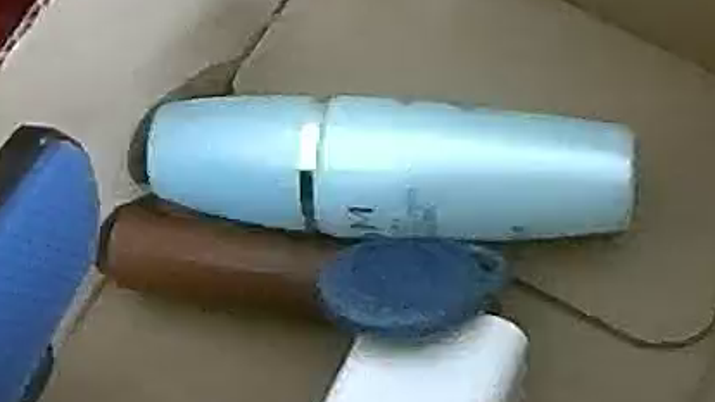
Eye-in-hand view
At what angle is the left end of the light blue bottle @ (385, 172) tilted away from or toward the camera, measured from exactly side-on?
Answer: 9 degrees away from the camera.
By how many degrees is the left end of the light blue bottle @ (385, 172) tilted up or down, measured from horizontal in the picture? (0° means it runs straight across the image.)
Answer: 4 degrees up.
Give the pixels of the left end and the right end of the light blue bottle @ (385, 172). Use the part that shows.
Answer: (134, 148) and (636, 183)
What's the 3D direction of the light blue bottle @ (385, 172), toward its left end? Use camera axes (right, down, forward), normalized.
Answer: [-0.98, -0.07, 0.18]
